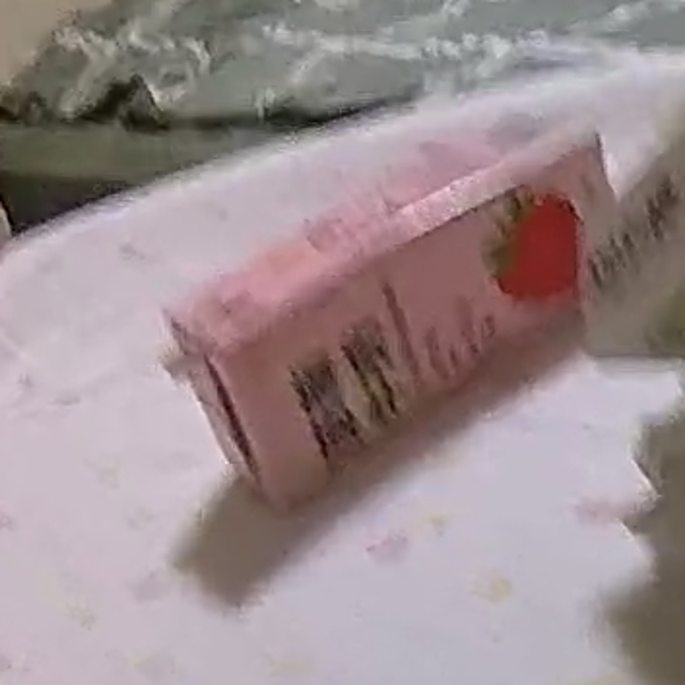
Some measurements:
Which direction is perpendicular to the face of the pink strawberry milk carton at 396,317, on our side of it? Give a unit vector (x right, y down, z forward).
(0.45, 0.20, -0.87)

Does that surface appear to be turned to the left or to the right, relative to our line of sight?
Right

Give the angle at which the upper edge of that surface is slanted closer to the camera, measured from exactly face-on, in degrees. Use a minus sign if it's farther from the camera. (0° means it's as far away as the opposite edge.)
12

